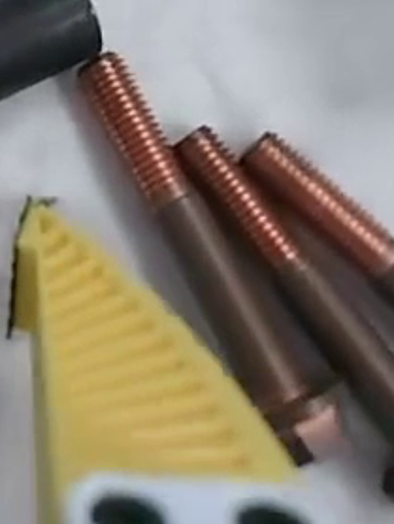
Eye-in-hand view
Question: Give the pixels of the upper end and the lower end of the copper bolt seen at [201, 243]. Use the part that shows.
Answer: [95, 61] and [324, 457]

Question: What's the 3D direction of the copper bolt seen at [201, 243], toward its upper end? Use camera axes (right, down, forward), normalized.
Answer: x=-0.47, y=-0.88, z=-0.03

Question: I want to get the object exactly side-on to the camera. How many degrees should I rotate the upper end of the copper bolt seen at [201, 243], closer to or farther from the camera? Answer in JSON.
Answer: {"turn": "farther", "degrees": 1}

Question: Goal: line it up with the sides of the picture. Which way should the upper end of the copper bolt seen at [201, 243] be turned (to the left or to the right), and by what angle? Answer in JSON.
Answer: {"turn": "right", "degrees": 30}

